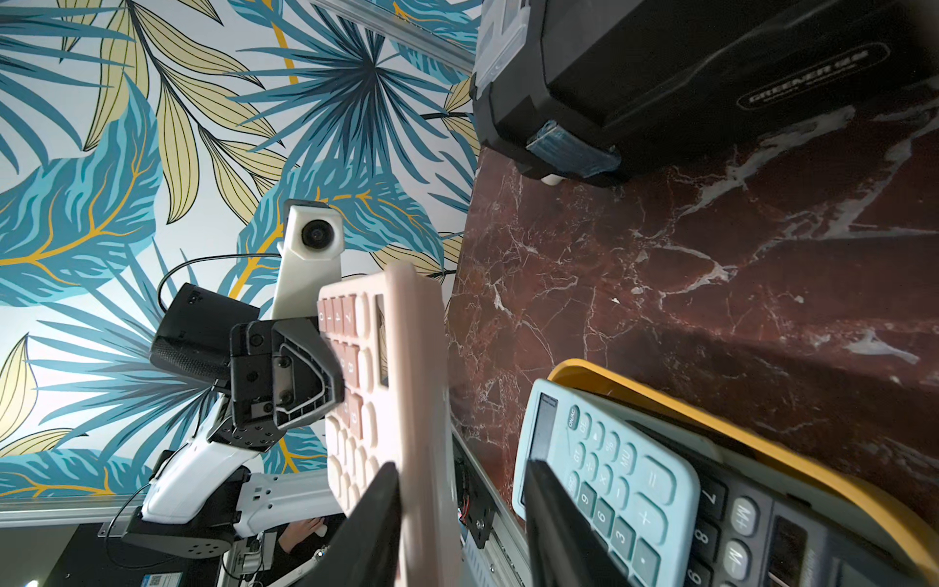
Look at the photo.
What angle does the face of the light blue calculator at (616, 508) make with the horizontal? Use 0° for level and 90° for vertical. 6°
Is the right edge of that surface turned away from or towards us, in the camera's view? towards us
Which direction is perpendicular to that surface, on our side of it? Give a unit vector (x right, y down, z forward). (-0.92, -0.21, -0.32)
